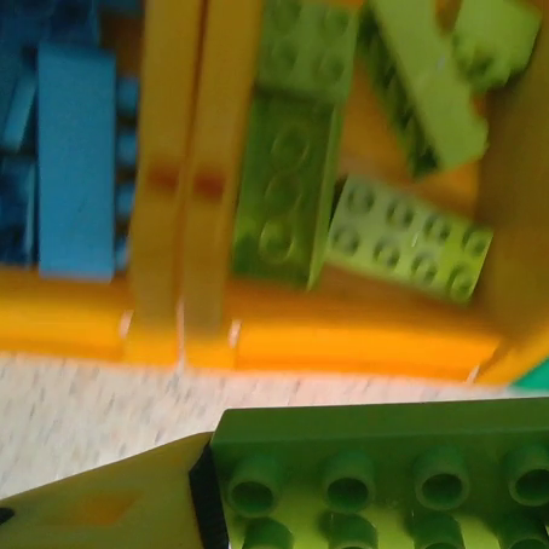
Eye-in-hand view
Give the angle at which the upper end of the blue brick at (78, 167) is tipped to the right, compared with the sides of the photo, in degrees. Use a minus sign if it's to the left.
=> 1
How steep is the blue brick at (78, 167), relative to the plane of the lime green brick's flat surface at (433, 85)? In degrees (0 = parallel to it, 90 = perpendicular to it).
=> 0 degrees
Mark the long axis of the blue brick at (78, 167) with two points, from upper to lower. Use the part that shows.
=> (80, 46) and (76, 279)
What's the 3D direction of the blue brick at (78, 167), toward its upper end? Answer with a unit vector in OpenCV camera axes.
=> x=0.06, y=-1.00, z=-0.07
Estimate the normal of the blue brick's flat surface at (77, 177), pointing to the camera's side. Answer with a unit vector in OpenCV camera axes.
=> x=0.06, y=0.07, z=-1.00
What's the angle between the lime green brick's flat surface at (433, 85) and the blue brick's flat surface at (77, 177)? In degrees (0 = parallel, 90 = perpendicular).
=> 1 degree
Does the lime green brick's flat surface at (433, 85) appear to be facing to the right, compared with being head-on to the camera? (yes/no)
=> Yes
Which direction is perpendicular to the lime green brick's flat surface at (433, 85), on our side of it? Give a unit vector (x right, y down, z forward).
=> x=0.07, y=0.08, z=-0.99
